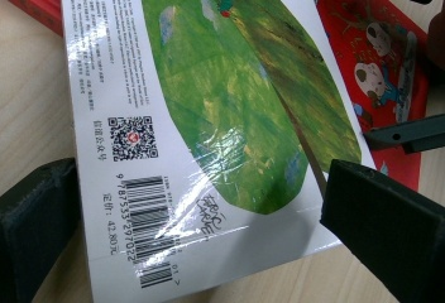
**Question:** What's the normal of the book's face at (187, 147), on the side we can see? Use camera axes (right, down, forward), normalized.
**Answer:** x=0.45, y=-0.23, z=-0.86

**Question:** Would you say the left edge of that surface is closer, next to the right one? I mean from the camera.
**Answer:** Yes.

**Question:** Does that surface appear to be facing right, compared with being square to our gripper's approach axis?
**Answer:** Yes.

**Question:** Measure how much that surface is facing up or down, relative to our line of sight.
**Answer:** 15 degrees up.

